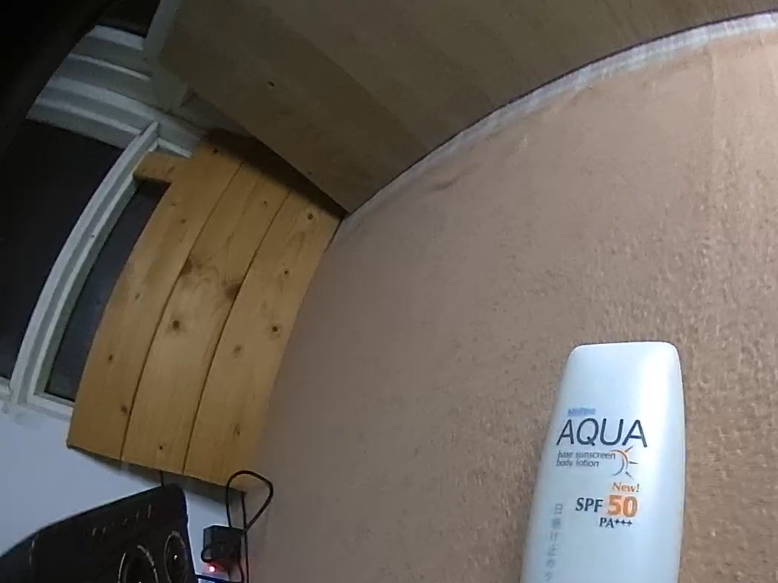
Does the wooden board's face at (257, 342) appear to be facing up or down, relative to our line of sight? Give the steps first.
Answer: Normal (right, down, forward): x=0.30, y=-0.34, z=-0.89
Result: up
